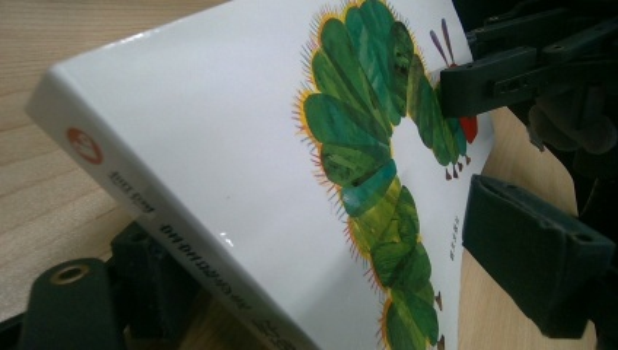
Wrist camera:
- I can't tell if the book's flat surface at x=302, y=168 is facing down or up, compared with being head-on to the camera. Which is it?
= Up
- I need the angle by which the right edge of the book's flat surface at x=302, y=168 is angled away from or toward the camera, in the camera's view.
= Away from the camera by 44°
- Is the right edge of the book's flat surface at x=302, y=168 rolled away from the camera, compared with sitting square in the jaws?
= Yes
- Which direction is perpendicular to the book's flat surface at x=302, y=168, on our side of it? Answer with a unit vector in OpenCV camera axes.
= [0.69, -0.22, -0.69]
